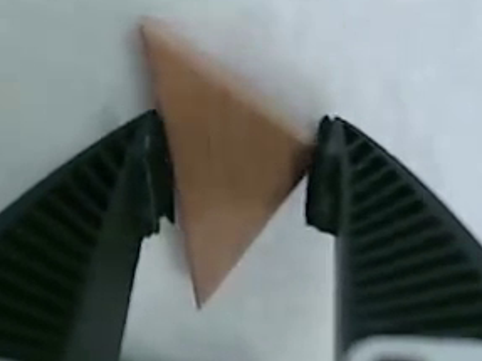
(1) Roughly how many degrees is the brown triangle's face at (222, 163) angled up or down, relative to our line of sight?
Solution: down by 21°
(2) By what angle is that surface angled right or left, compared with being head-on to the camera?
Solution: left by 2°
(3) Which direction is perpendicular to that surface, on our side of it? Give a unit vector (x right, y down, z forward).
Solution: (0.00, 0.38, -0.93)
